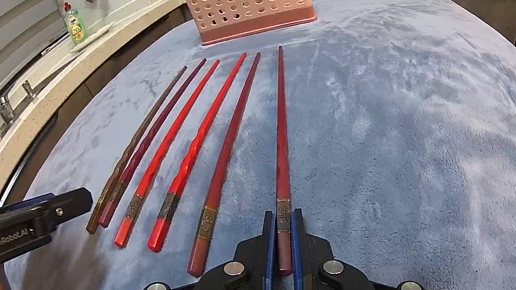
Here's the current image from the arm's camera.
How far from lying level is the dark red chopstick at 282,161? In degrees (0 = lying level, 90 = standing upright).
1 degree
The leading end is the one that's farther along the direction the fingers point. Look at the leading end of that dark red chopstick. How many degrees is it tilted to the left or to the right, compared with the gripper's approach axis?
1 degree left
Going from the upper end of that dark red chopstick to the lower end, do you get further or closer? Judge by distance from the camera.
closer
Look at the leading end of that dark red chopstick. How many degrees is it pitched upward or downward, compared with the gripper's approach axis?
32 degrees up
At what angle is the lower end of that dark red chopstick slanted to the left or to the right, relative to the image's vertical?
1 degree right
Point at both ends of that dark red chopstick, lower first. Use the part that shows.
284,275 and 280,46
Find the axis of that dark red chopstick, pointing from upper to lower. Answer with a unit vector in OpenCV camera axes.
x=-0.05, y=0.69, z=-0.72
